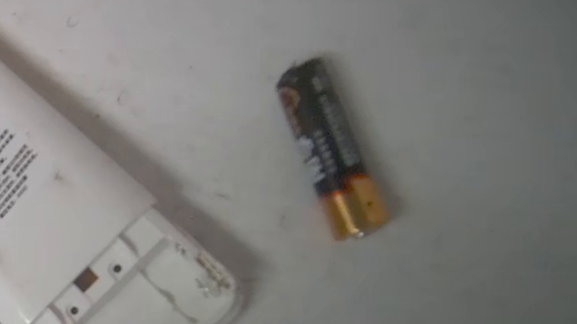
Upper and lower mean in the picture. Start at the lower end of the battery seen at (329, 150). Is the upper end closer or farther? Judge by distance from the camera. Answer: farther
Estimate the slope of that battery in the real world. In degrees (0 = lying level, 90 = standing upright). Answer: 1 degree
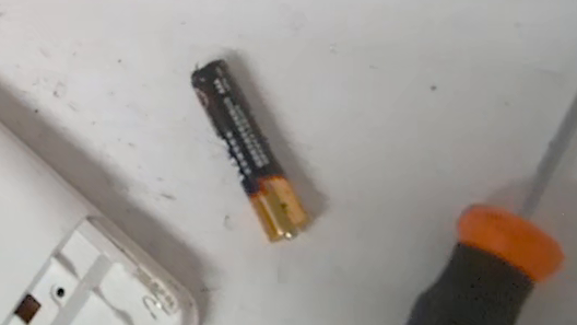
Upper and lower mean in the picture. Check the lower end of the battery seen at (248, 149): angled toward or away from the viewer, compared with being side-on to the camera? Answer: toward the viewer
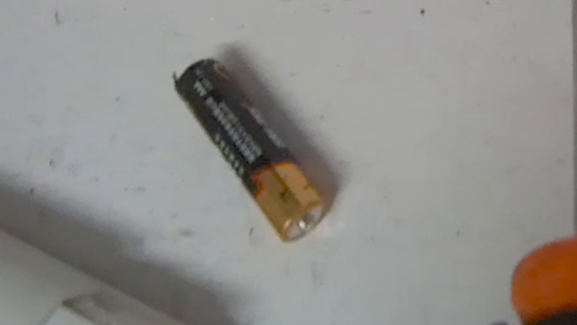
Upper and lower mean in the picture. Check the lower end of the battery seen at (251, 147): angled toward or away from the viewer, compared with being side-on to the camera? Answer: toward the viewer
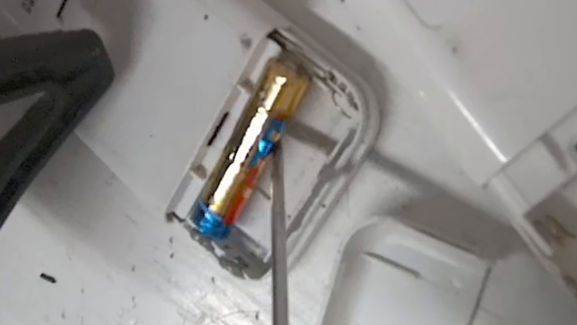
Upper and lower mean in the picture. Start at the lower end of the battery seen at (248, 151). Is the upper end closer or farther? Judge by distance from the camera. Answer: closer
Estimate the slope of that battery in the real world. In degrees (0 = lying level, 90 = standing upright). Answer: 1 degree
